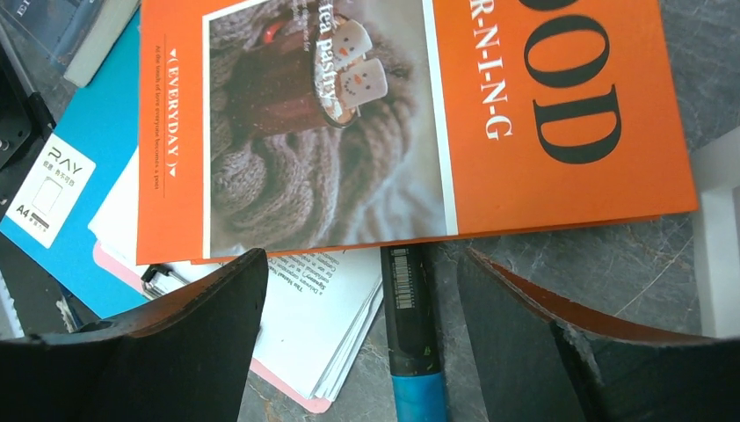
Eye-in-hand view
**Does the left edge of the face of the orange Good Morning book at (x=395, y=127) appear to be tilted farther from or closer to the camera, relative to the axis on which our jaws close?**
Farther

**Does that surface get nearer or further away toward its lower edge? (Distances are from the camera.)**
Nearer

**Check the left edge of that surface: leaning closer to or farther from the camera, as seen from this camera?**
Farther

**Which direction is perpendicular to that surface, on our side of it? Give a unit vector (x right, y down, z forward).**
x=-0.33, y=-0.12, z=-0.94

